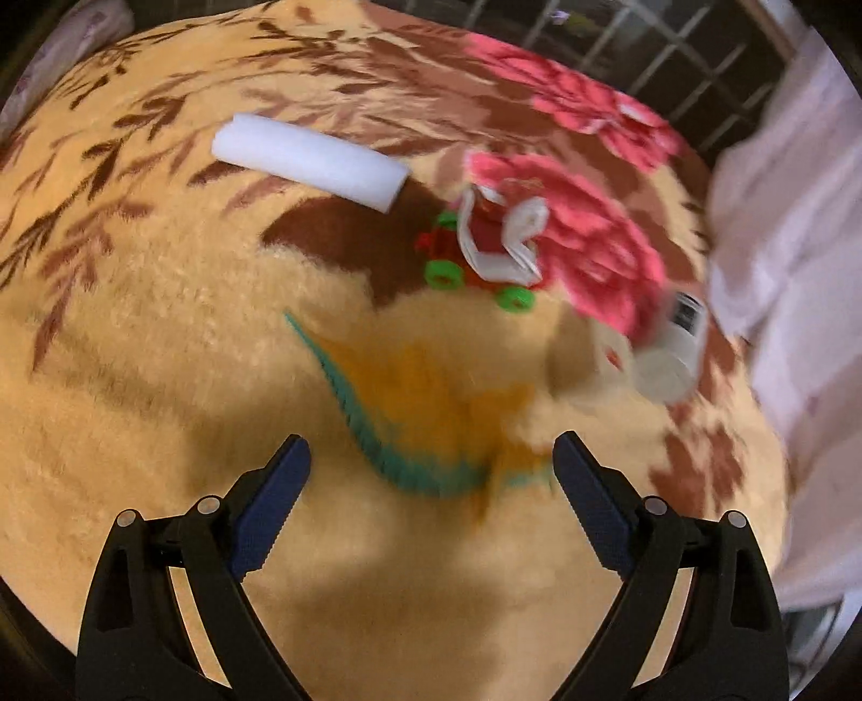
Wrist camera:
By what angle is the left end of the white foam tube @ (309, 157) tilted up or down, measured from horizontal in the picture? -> 19° up
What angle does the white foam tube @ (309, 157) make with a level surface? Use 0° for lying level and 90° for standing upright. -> 5°
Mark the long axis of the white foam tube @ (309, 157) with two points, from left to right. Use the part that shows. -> (216, 130) and (399, 192)
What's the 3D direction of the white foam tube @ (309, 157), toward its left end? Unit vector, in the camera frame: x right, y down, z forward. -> [-0.90, -0.36, -0.26]
